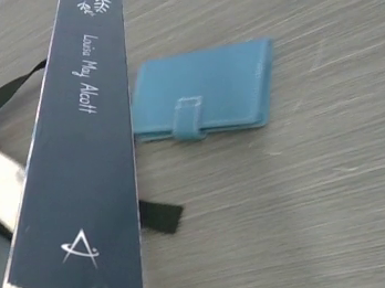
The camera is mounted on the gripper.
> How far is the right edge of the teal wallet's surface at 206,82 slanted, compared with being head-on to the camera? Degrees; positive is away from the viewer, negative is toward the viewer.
-18
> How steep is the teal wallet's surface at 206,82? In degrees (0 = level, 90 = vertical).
2°
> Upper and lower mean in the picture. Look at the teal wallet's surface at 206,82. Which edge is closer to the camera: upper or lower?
lower
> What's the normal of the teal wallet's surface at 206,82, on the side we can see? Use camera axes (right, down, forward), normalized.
(-0.27, -0.46, -0.85)
